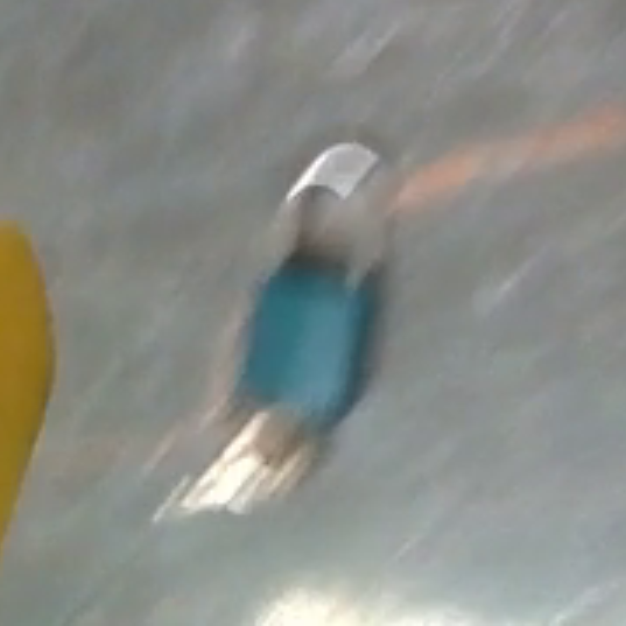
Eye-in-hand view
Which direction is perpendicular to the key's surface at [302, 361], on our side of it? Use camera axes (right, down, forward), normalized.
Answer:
(-0.50, 0.11, -0.86)
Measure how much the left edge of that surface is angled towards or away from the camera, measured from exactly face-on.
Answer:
30° away from the camera.
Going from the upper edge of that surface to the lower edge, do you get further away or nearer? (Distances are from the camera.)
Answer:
Further away.
